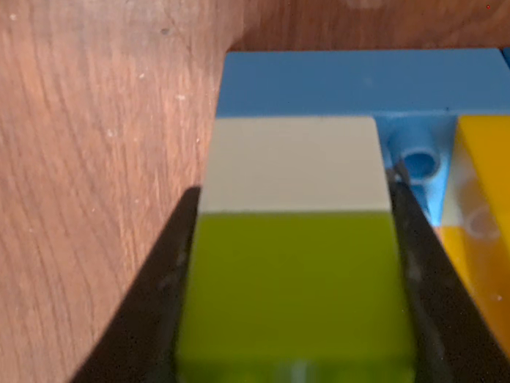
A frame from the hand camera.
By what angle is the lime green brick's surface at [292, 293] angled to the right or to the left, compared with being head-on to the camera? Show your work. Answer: Normal (right, down, forward): (-0.08, -0.57, -0.82)
Result: to the left by 2 degrees
